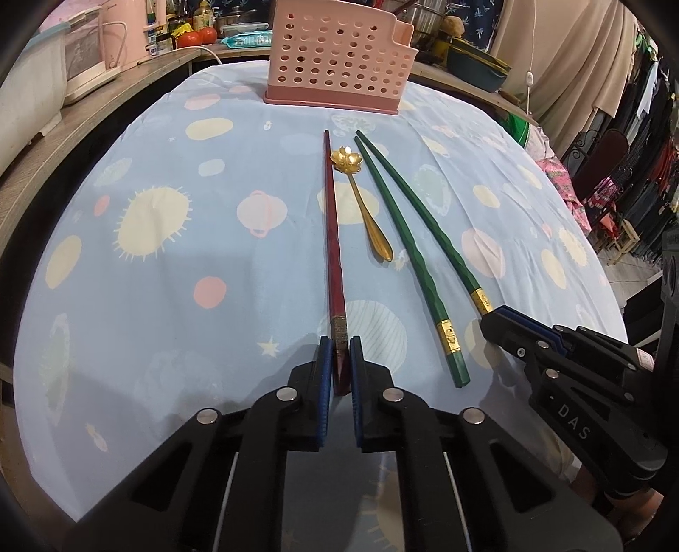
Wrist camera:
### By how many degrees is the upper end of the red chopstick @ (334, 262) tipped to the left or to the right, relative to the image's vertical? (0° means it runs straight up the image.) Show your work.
Ends: upper (326, 130); lower (343, 395)
Result: 4 degrees left

